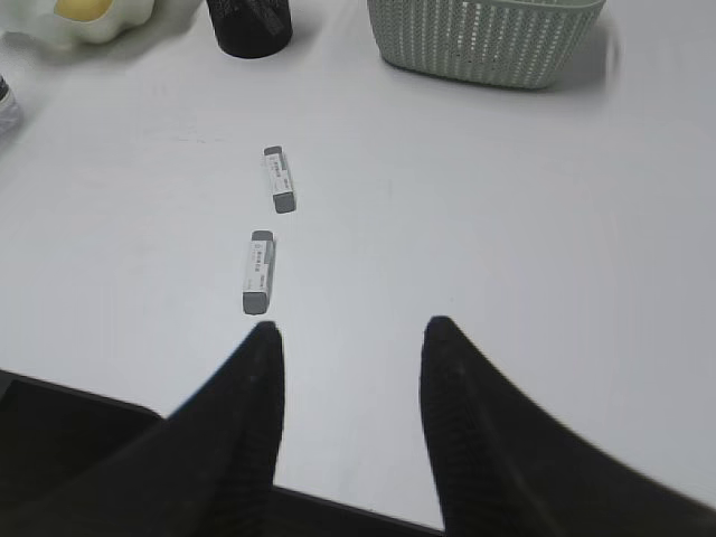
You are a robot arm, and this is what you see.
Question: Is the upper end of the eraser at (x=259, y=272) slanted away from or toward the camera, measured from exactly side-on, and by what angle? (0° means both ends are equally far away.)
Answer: Away by 30 degrees.

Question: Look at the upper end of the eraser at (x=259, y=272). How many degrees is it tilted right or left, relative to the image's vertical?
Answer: Right by 8 degrees.

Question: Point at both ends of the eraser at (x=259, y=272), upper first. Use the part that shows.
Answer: (x=265, y=230) and (x=253, y=315)

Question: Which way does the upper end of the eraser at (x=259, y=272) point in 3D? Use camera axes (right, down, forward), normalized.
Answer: x=0.02, y=-0.86, z=0.51

